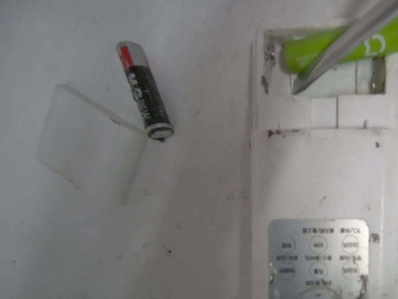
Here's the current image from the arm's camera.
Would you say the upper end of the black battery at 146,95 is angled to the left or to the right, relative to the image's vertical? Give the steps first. Ends: upper 127,41; lower 162,141
Result: left
